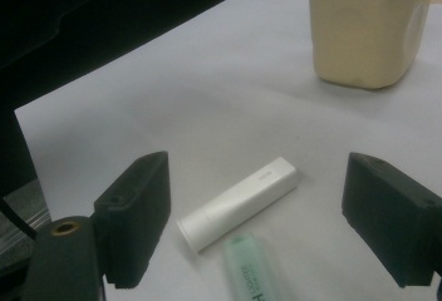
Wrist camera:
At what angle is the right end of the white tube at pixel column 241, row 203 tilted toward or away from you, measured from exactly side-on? Away from me by 12°.
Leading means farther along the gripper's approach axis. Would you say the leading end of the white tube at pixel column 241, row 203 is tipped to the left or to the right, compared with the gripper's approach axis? To the right.
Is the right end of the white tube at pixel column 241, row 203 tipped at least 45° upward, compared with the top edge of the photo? No.
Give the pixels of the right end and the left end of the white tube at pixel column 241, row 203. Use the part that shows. column 294, row 167 and column 185, row 240
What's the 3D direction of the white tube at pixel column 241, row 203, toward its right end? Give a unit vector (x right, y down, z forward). [0.84, -0.49, 0.24]
